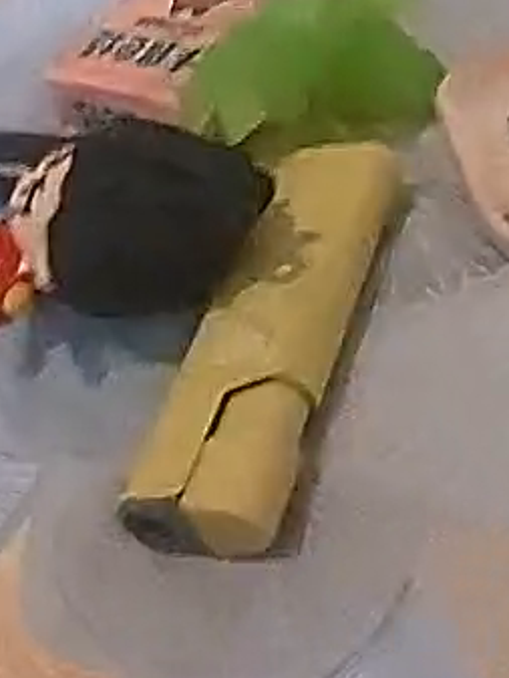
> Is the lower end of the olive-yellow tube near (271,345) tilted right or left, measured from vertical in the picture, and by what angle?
left by 23°
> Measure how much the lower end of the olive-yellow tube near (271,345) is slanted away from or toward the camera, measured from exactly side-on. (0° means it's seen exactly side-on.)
toward by 38°
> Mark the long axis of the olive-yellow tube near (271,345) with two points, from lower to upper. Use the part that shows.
(182,561) and (365,131)
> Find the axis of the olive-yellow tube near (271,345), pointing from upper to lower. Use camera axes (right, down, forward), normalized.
[-0.32, 0.73, -0.60]
